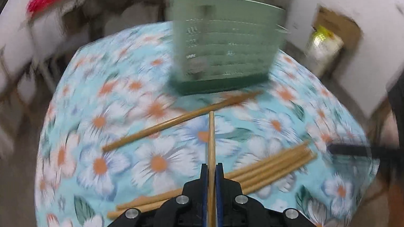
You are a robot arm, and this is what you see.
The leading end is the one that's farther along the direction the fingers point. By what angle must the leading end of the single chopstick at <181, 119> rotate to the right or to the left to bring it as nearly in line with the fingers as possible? Turn it 58° left
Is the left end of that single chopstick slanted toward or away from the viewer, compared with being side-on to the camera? Toward
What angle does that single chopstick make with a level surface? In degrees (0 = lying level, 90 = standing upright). 1°
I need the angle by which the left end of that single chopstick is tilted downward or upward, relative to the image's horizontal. 21° down
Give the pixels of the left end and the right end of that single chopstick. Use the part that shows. <102, 151> and <262, 90>
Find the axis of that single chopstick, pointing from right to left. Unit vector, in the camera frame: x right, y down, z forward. (-0.85, 0.31, -0.42)
